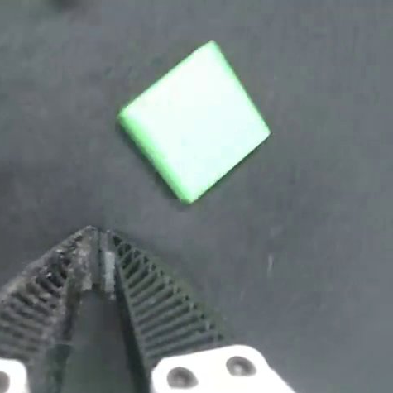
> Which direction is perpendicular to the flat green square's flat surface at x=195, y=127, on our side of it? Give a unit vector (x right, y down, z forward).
x=0.43, y=0.14, z=-0.89
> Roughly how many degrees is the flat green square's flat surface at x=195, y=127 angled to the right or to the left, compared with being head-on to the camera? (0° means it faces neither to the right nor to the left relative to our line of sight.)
Right by 25°.
